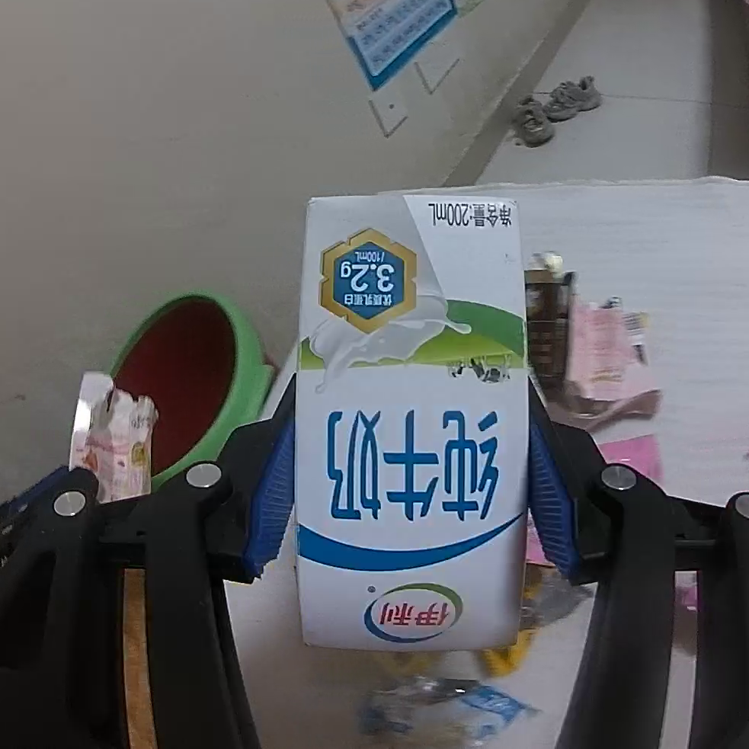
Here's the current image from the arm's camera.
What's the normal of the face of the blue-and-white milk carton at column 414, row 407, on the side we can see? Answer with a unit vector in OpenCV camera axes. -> [-0.07, -0.08, -0.99]
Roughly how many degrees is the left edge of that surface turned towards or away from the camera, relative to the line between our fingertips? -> 0 degrees
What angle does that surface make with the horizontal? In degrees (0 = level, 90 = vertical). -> 33 degrees
